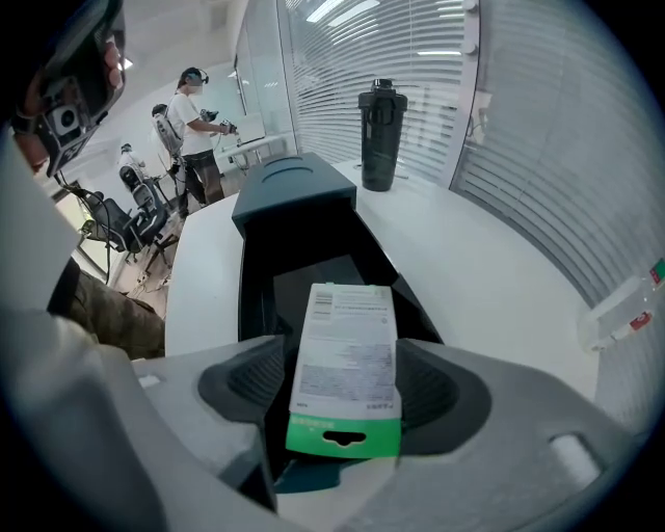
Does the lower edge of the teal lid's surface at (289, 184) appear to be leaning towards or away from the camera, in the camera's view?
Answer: towards
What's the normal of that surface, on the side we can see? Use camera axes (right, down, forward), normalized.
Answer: x=-0.06, y=-0.61, z=-0.79
